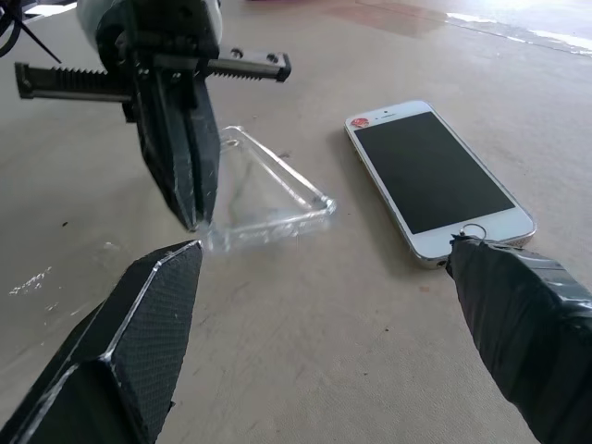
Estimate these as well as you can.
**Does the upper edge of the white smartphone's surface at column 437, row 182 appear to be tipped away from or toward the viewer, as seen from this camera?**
away from the viewer

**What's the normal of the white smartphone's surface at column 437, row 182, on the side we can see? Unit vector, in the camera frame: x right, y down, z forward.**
(-0.16, -0.65, -0.74)

